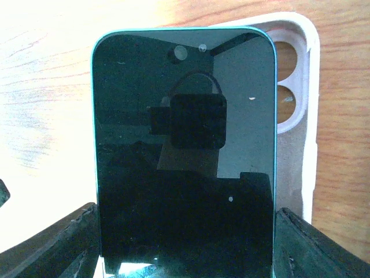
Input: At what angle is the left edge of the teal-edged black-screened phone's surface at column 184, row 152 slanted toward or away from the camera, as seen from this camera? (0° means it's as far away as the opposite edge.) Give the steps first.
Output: Normal (right, down, forward): [-0.03, 0.07, -1.00]
Result: 2 deg away
